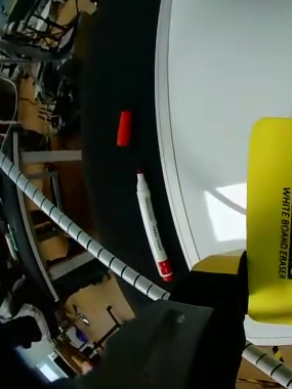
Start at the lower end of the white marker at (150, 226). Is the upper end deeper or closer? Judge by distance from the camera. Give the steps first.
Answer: Ends: upper (139, 170); lower (169, 281)
Axis, lower to upper (right, down, forward): x=-0.19, y=-0.98, z=-0.08
Result: closer
